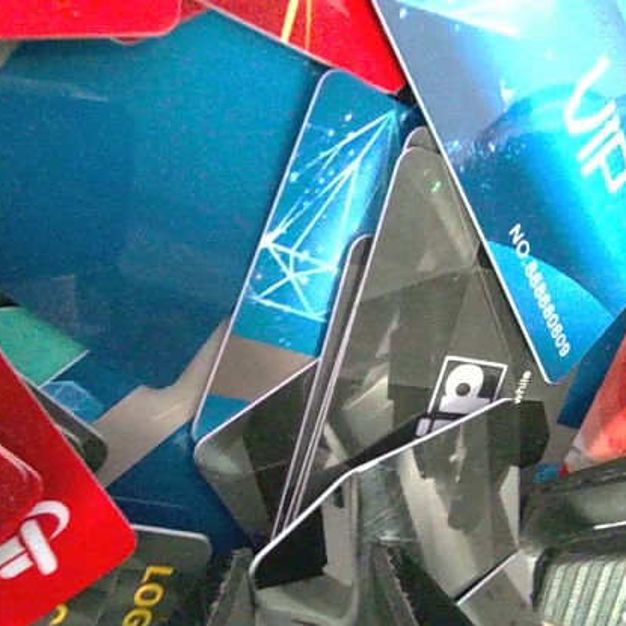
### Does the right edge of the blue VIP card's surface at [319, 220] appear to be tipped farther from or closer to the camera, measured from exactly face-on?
Farther from the camera.

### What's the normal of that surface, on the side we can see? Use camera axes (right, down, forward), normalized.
[0.38, 0.21, -0.90]

